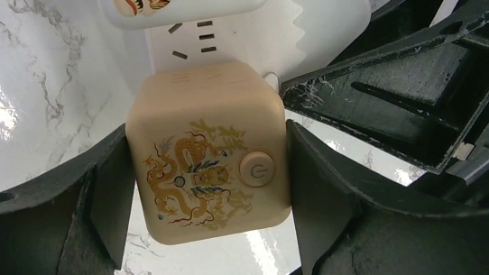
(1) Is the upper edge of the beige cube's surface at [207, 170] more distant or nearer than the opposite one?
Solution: nearer
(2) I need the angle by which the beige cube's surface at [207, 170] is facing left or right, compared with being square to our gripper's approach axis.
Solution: right by 8 degrees
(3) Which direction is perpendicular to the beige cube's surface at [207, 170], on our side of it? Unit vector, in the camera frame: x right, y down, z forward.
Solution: x=0.18, y=0.36, z=-0.92
